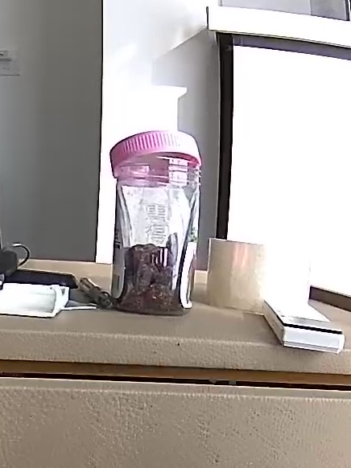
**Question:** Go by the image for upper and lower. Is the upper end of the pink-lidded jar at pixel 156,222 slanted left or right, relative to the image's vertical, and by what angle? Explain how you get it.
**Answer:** Ends: upper 154,130; lower 155,314
Result: 0°.

